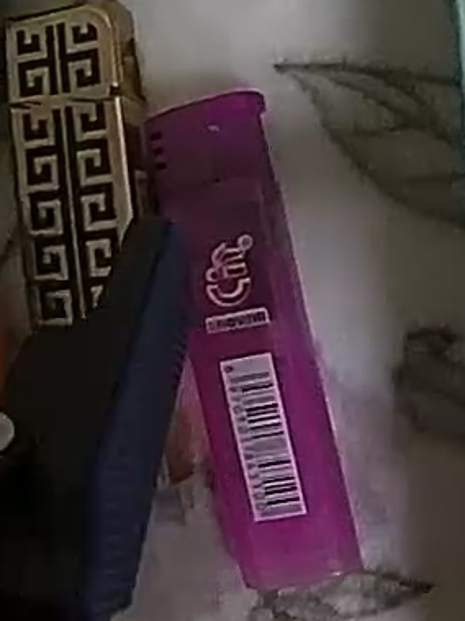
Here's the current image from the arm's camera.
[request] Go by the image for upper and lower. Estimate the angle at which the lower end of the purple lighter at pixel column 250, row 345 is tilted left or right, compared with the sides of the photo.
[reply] right by 11°
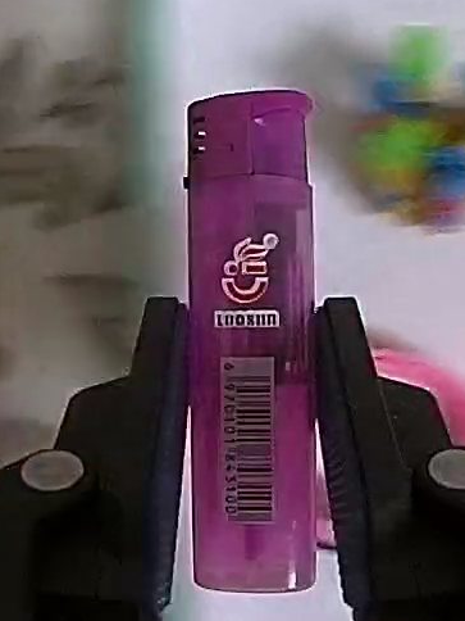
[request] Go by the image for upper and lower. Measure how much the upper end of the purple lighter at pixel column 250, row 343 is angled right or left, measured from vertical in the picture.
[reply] left by 2°
